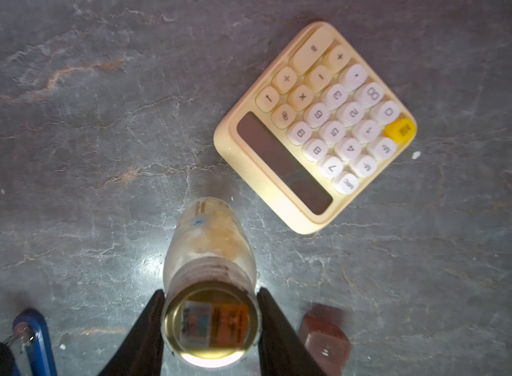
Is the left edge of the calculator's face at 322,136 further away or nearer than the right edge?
nearer

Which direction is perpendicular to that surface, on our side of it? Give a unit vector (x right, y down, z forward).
(0.16, 0.20, -0.97)

